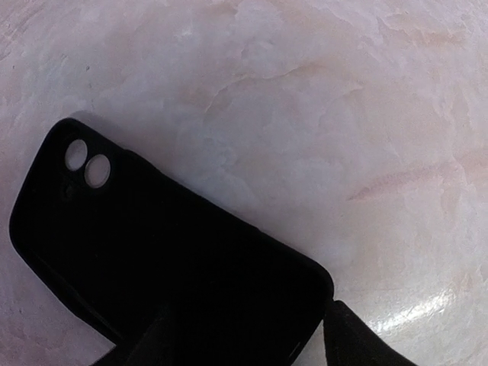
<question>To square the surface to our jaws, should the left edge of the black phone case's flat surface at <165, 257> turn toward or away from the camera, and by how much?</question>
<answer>turn it toward the camera by 1°</answer>
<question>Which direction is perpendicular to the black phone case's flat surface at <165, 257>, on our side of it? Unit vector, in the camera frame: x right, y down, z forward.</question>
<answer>[-0.03, -0.12, -0.99]</answer>
